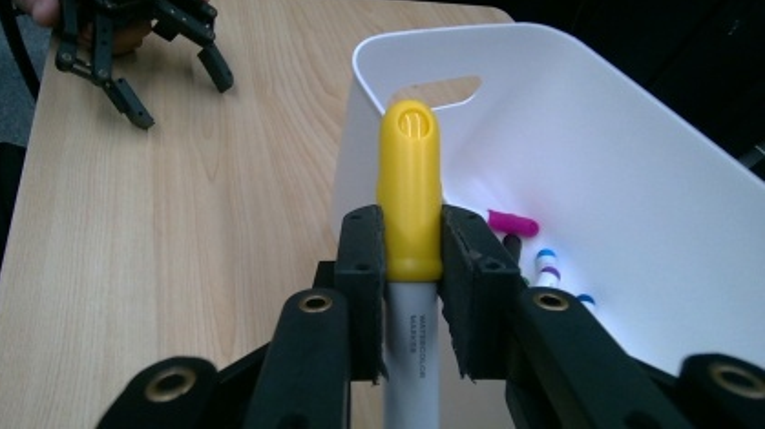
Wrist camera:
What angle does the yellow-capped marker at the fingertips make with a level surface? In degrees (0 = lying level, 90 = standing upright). 23 degrees
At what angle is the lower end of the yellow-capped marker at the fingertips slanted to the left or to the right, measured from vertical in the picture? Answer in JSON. {"direction": "none", "degrees": 0}
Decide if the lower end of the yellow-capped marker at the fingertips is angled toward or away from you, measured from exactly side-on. toward
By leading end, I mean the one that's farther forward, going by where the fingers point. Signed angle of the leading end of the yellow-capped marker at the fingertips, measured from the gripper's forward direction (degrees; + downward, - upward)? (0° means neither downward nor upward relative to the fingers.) -59
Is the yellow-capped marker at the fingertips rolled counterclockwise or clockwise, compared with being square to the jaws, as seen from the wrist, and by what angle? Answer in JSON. {"direction": "CW", "degrees": 1}
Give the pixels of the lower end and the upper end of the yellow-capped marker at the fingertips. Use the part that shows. x=410, y=282 and x=410, y=101
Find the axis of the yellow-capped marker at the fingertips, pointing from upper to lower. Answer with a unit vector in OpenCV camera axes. x=-0.02, y=0.97, z=-0.24
